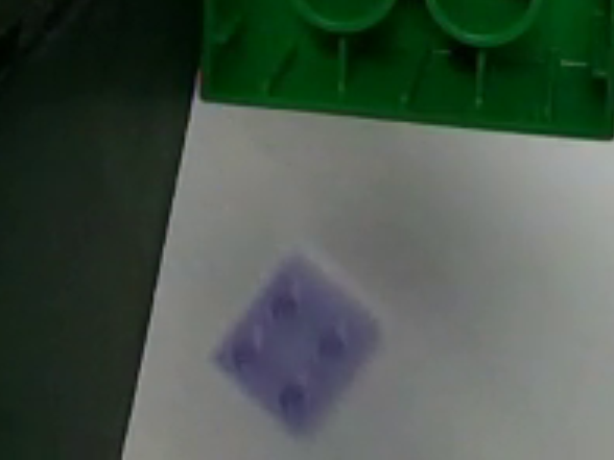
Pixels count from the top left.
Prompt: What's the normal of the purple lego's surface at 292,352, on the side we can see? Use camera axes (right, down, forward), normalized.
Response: (-0.20, 0.06, -0.98)

